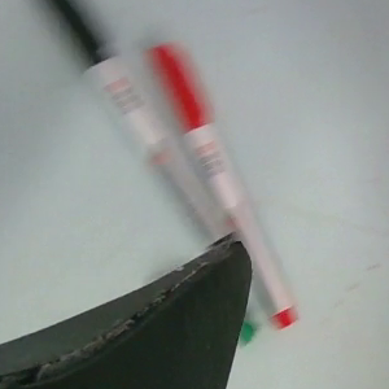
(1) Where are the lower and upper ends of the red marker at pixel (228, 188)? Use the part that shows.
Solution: (294, 322) and (159, 44)
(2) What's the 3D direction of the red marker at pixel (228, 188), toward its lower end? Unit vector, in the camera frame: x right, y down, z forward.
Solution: [0.41, 0.90, -0.13]
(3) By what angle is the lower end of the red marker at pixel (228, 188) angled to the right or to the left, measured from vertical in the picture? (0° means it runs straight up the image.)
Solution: Right by 26 degrees.
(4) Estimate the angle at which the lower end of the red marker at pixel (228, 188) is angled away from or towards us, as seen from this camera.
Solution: Towards by 7 degrees.
